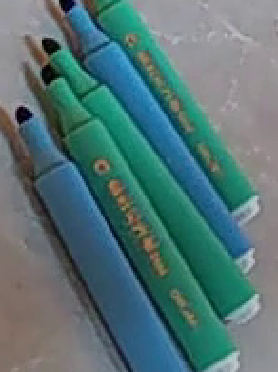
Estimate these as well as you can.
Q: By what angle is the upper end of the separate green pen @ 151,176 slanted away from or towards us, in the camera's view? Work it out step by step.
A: Ends: upper 54,35; lower 249,317
Axis, lower to upper (right, down, forward): (-0.57, -0.82, 0.03)
Result: away by 2°
